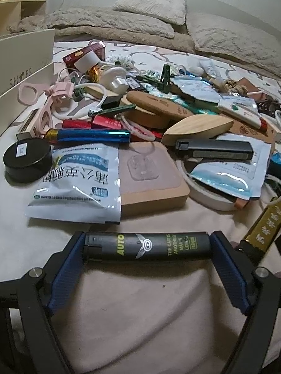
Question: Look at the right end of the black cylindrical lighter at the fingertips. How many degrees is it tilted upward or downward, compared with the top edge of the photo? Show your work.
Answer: Ends: right (210,245); left (83,246)
Result: 0 degrees

